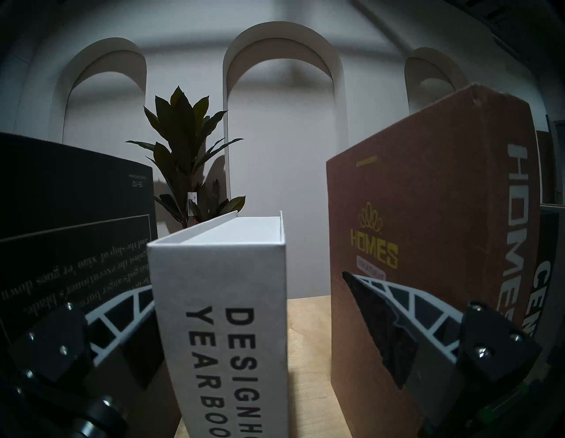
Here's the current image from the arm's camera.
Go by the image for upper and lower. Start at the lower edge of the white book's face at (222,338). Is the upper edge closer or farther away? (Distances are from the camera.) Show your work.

Normal (right, down, forward): (0.03, 0.10, -0.99)
Result: closer

